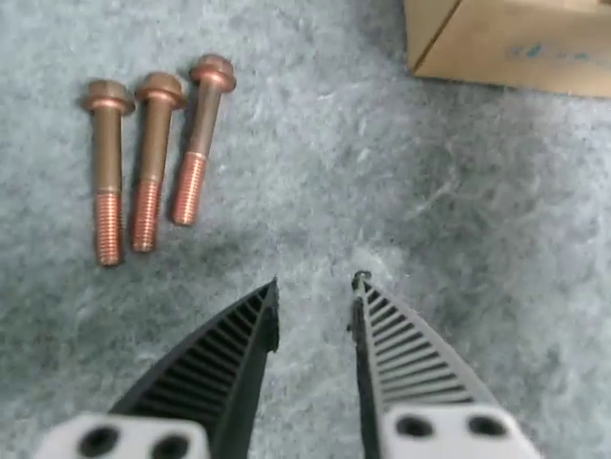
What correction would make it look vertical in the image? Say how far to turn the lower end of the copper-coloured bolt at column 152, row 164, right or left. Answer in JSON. {"turn": "right", "degrees": 8}
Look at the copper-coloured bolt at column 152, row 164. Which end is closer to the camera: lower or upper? lower
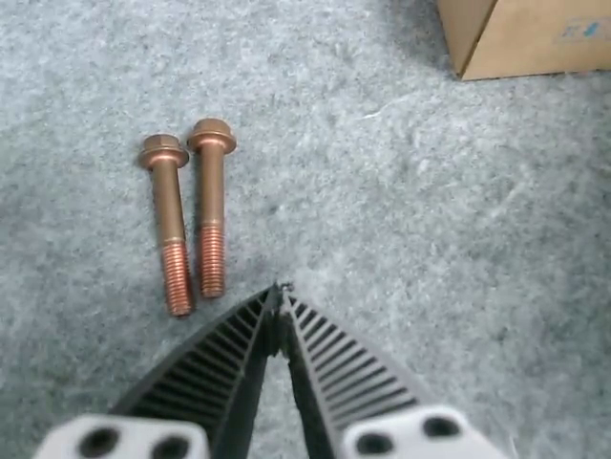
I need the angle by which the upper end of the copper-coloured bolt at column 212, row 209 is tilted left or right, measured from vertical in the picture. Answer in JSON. {"direction": "none", "degrees": 0}
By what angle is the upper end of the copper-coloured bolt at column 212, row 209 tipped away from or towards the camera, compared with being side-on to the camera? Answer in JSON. {"direction": "away", "degrees": 20}
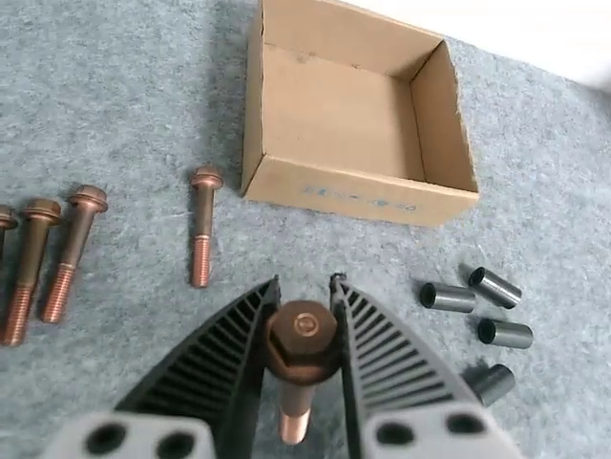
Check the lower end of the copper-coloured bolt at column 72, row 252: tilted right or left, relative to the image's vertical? left
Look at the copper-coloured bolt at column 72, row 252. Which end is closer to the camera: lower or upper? lower
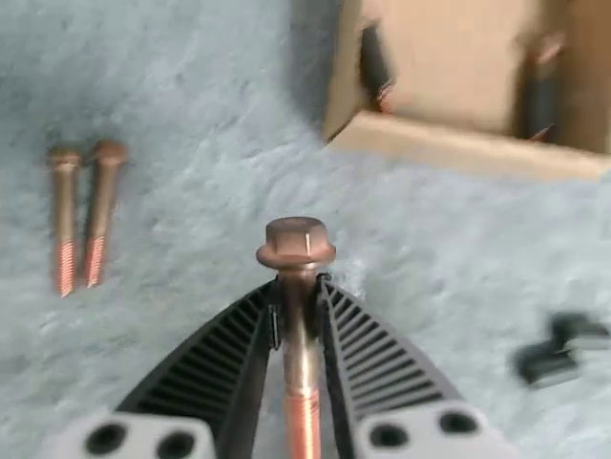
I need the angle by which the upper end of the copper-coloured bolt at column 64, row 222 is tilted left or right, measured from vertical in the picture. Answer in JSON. {"direction": "left", "degrees": 1}
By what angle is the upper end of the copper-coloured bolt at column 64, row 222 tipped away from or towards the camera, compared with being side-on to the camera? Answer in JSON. {"direction": "towards", "degrees": 2}
